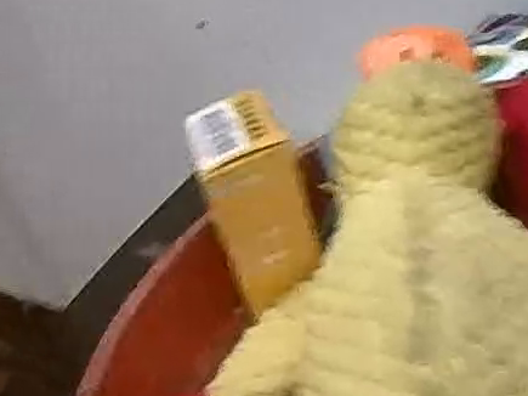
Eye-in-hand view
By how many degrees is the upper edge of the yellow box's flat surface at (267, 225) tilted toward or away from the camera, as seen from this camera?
28° toward the camera
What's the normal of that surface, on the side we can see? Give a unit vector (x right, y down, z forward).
[0.22, 0.43, -0.88]
